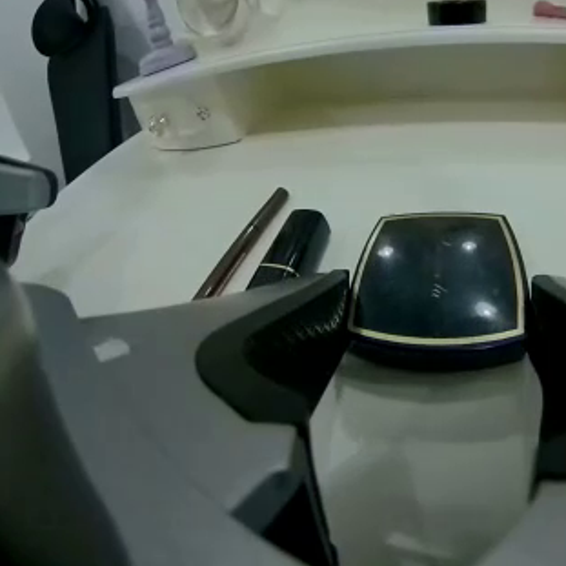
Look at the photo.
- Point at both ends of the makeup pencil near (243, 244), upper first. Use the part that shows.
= (285, 189) and (201, 304)
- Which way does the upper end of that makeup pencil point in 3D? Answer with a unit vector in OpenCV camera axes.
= (0.45, -0.83, 0.33)
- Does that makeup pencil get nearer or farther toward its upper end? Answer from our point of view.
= Farther
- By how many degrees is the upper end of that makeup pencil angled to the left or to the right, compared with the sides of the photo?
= Right by 36°
